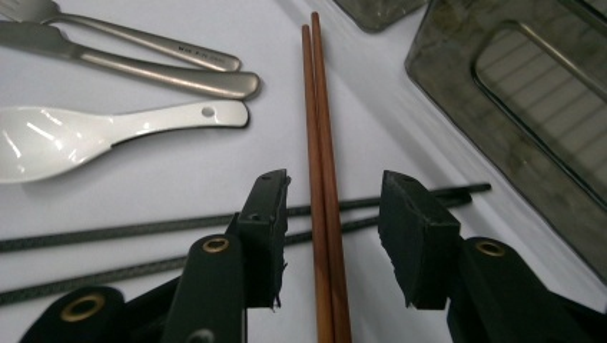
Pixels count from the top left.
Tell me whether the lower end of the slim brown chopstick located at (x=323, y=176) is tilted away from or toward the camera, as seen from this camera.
toward
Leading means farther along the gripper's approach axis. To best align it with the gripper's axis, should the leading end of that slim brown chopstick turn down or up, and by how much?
turn it down by 47 degrees
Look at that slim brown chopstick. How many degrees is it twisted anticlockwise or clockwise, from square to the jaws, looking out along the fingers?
anticlockwise by 4 degrees
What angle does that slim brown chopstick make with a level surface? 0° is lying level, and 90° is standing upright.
4 degrees
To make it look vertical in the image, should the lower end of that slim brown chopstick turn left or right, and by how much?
turn it left by 4 degrees
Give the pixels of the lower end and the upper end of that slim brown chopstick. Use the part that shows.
(x=336, y=342) and (x=310, y=13)
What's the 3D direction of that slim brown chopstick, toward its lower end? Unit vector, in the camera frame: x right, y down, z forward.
x=0.04, y=0.91, z=-0.42
